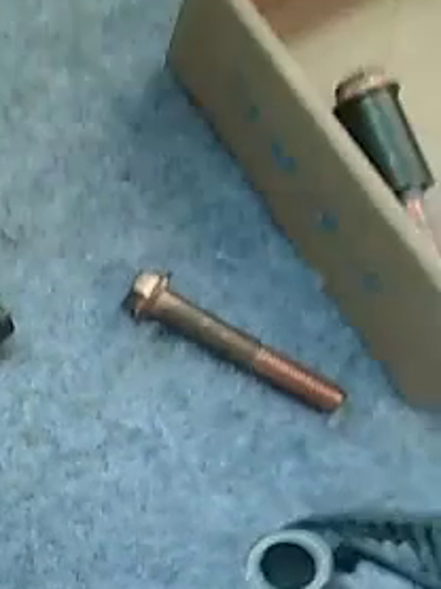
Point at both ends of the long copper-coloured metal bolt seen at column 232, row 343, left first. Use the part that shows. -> column 130, row 286 and column 341, row 405
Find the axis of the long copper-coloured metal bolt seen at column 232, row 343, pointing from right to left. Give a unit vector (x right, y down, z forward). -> [-0.85, -0.53, -0.01]
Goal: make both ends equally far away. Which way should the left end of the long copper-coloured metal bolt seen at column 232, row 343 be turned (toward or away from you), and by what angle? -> Turn it 2° away from me.
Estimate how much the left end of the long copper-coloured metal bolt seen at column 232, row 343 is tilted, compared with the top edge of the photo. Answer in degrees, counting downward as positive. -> -29
